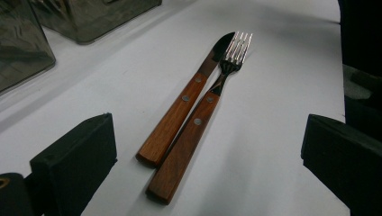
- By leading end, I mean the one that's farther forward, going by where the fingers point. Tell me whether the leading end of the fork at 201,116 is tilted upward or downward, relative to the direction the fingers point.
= up
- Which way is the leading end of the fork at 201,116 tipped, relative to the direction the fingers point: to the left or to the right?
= right
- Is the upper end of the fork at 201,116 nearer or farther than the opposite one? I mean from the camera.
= farther
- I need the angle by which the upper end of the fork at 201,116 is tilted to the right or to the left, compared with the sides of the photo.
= 30 degrees right
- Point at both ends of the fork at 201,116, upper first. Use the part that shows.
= 248,33 and 154,199
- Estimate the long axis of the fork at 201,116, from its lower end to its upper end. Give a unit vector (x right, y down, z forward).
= x=0.40, y=-0.62, z=0.67
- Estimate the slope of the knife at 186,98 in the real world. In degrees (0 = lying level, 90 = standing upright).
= 2 degrees
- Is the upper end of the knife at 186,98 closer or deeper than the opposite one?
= deeper
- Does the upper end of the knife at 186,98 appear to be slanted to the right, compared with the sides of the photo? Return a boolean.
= true
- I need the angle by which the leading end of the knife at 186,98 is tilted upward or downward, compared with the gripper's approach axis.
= 27 degrees up
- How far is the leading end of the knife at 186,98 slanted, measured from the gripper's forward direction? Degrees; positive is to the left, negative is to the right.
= -25
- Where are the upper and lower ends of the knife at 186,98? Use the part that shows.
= 231,31 and 143,163
